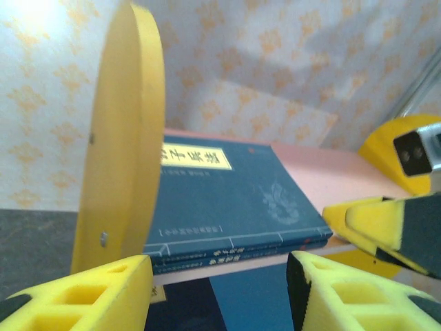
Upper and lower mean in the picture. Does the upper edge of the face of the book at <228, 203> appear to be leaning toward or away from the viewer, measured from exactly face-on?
away from the viewer

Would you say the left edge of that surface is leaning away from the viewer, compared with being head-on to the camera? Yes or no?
no

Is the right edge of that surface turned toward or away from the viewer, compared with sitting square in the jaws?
away from the viewer

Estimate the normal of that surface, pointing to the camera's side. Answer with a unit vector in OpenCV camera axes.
(0.37, -0.74, -0.57)

